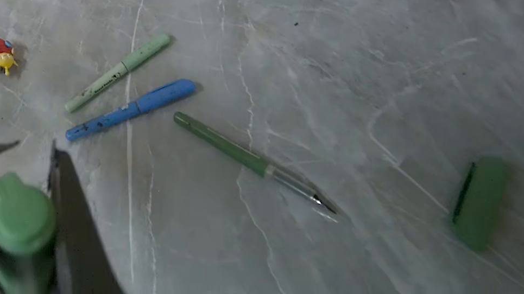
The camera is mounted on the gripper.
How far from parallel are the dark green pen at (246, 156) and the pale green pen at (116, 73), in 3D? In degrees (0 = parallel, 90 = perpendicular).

68°

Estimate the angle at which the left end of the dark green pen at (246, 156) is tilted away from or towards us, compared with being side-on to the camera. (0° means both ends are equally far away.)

11° away

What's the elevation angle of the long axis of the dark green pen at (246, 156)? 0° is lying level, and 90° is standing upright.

1°

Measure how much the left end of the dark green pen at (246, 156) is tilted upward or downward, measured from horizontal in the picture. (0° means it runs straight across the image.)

30° up

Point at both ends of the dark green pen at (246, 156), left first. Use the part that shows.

(174, 115) and (337, 209)

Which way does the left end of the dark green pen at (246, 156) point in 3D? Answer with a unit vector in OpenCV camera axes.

x=-0.89, y=-0.41, z=0.18

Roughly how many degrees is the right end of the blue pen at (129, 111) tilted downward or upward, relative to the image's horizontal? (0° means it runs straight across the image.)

24° up

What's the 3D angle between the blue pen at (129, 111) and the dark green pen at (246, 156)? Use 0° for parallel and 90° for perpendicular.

55°

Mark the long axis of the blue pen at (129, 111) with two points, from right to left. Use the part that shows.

(194, 82) and (66, 138)

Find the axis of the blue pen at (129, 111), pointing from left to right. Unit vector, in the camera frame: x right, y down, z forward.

x=0.88, y=-0.44, z=0.17

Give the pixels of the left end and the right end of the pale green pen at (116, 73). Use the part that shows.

(66, 110) and (168, 35)

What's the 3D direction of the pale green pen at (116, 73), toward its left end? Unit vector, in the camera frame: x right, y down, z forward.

x=-0.75, y=0.62, z=-0.25

